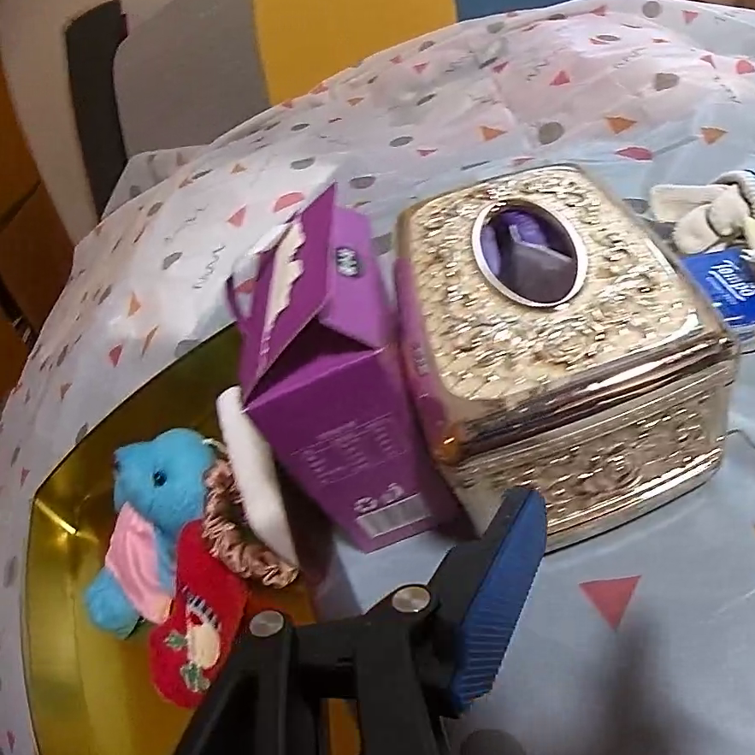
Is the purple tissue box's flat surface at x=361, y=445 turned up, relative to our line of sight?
no

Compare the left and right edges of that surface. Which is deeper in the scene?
right

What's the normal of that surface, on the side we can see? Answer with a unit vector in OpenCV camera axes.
[0.15, 0.65, -0.75]

